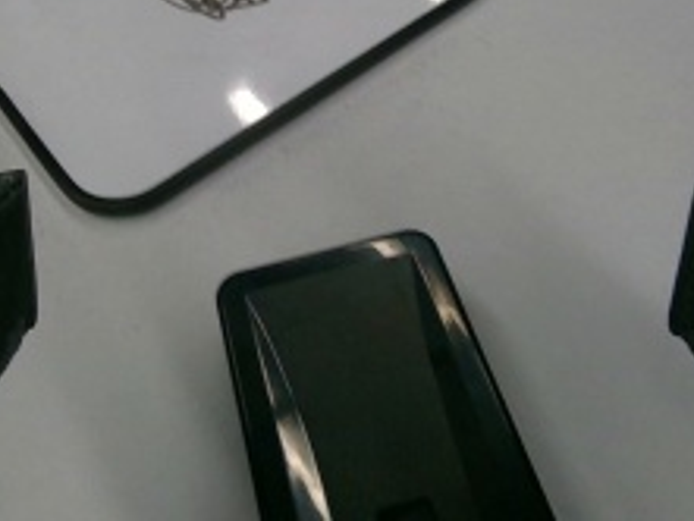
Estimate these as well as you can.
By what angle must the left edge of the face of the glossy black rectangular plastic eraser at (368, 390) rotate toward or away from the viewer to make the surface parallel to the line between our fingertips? turn it 4 degrees toward the viewer
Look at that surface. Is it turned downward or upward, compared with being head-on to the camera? up
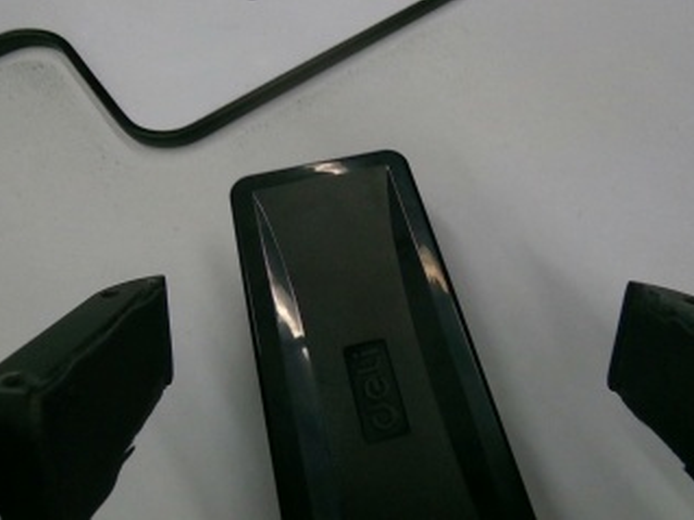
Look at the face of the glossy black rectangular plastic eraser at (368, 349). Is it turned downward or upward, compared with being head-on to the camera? up
